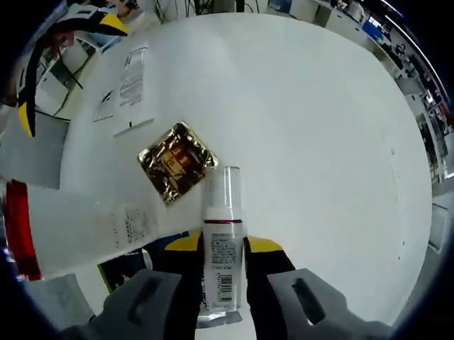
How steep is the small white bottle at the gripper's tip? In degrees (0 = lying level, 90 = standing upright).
7°
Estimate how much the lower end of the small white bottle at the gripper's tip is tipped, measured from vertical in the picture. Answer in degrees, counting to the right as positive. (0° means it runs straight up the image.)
0
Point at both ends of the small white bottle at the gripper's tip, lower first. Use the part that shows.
(222, 310) and (223, 166)
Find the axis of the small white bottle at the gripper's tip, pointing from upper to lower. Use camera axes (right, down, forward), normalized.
(0.00, 0.93, -0.36)
